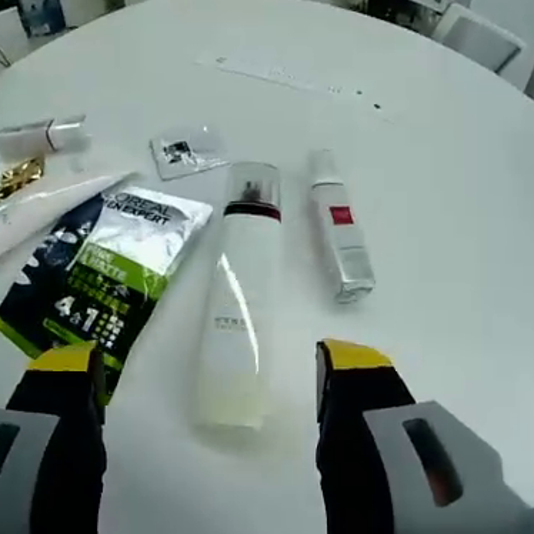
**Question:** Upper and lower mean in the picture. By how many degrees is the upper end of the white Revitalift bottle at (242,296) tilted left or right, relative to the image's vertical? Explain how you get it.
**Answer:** Ends: upper (256,163); lower (223,426)
Result: Right by 7°

